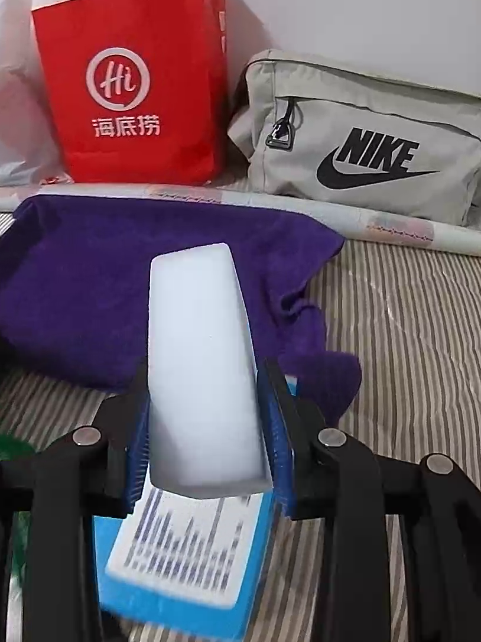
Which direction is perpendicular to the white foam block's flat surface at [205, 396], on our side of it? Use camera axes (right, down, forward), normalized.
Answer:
[-0.08, -0.51, -0.85]
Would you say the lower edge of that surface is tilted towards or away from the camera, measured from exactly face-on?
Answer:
towards the camera
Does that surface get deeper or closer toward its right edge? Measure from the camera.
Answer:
closer
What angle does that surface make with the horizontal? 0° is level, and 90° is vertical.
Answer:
10°
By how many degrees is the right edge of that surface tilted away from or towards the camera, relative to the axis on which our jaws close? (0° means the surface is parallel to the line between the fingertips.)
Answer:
9° towards the camera
